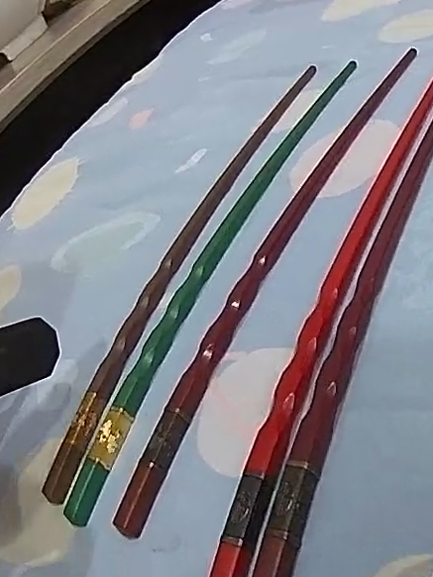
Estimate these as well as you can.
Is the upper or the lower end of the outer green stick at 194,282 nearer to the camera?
The lower end.
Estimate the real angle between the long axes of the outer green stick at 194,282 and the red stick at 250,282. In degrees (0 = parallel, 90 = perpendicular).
2°.
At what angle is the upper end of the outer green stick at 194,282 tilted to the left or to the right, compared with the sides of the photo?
To the right by 31°.
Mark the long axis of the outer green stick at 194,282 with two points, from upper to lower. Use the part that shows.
354,62 and 73,524
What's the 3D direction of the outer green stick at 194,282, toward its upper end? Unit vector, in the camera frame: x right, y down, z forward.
x=0.47, y=-0.76, z=0.45
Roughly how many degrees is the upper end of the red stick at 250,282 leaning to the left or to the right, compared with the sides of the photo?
To the right by 31°.
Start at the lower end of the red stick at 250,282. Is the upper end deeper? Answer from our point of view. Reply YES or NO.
YES
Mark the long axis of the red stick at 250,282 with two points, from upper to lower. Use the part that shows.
415,49 and 124,534
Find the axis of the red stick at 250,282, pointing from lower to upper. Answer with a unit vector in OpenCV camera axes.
x=0.49, y=-0.76, z=0.43
